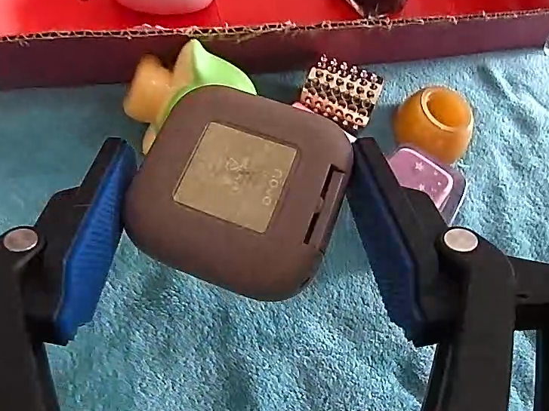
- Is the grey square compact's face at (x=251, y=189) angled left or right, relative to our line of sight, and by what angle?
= right by 2 degrees
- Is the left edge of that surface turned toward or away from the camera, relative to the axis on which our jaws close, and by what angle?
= 0 degrees
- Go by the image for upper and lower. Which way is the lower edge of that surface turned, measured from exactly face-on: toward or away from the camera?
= toward the camera
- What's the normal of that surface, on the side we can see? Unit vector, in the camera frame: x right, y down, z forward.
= (0.08, -0.22, -0.97)
